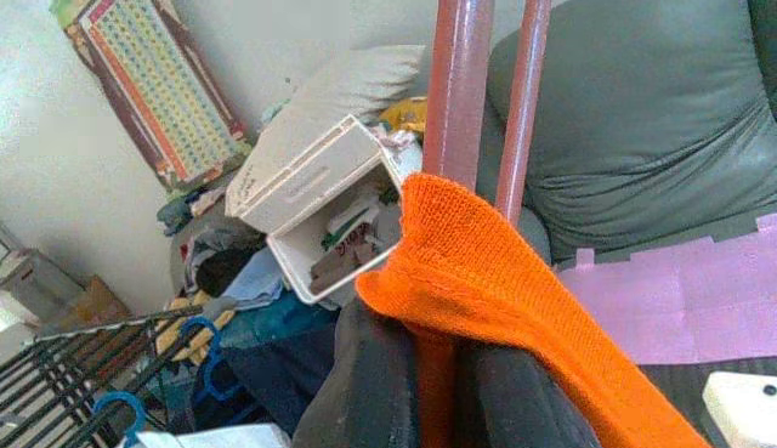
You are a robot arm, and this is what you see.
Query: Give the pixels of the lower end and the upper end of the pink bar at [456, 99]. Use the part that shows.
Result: [447, 187] and [465, 0]
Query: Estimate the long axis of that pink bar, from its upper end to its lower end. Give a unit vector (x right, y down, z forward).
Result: [-0.10, 0.98, -0.15]
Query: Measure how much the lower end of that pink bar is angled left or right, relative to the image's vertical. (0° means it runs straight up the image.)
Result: left by 5 deg
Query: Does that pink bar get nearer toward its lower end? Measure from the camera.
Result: yes
